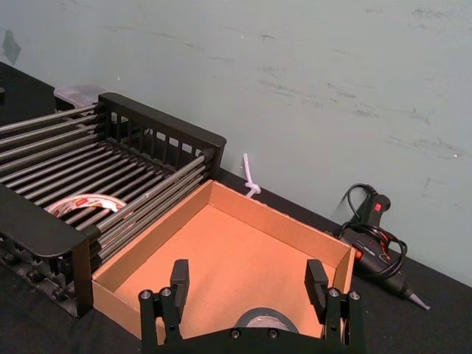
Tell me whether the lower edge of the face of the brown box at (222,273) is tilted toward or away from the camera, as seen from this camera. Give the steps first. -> Normal (right, down, forward): x=0.23, y=-0.83, z=-0.50
Result: toward
